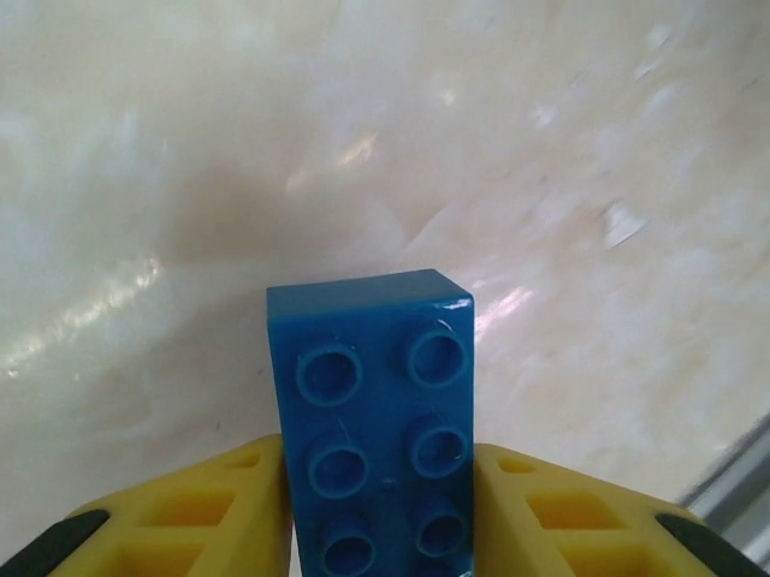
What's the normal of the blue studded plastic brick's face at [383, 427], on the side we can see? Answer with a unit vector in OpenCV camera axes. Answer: x=0.19, y=0.20, z=-0.96
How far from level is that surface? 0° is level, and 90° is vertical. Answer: 9°.
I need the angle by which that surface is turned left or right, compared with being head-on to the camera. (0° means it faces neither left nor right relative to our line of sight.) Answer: Right by 12°.
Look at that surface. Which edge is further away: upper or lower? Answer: Lower.
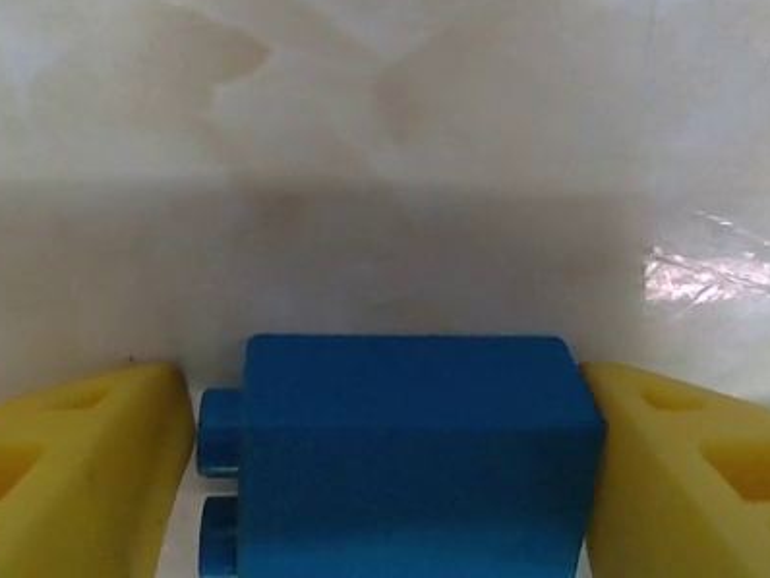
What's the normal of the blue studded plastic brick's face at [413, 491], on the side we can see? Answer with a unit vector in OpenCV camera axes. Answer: x=0.10, y=0.46, z=-0.88
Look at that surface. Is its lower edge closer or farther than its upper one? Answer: Farther.
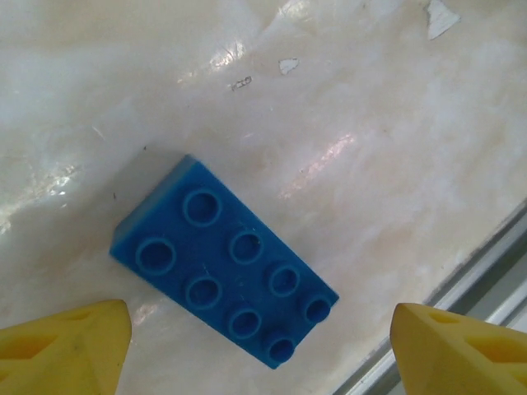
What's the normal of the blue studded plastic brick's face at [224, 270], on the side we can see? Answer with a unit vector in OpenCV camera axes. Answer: x=0.39, y=0.22, z=-0.90
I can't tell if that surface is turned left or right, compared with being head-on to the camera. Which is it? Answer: Right.
